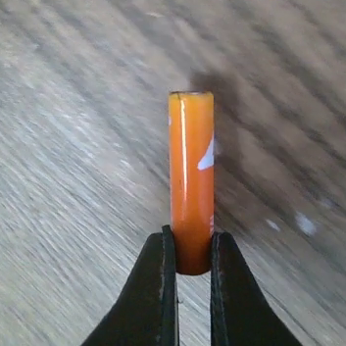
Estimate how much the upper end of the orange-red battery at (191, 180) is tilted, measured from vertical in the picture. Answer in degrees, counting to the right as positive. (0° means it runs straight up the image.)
-1
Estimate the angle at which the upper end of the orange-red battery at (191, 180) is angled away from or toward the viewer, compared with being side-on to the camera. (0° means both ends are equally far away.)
21 degrees toward the viewer
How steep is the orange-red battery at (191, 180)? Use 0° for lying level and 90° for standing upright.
2 degrees
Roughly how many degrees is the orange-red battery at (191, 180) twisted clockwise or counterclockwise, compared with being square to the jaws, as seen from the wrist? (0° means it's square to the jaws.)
0 degrees
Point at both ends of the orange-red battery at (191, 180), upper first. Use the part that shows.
(189, 92) and (192, 275)
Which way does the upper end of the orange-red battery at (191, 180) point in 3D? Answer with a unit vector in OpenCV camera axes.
(-0.03, -0.95, -0.32)
